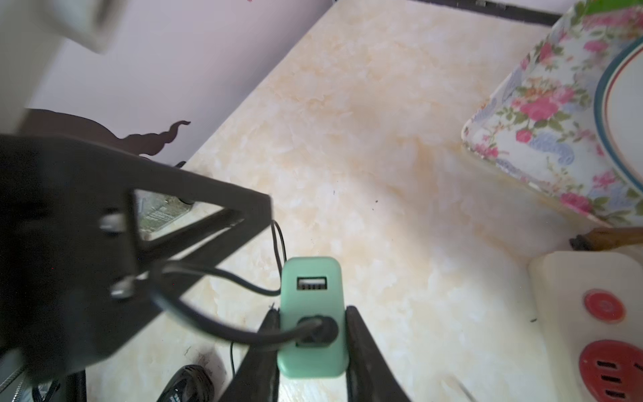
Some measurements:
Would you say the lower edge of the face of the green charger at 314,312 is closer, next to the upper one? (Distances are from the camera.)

yes

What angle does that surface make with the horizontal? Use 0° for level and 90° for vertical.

25 degrees

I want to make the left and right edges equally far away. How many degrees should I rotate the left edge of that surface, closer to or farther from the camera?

0 degrees

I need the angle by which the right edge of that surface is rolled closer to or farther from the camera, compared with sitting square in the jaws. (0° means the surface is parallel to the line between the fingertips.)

1 degree closer to the camera

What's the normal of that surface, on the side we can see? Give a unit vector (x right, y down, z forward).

x=0.02, y=-0.58, z=-0.82

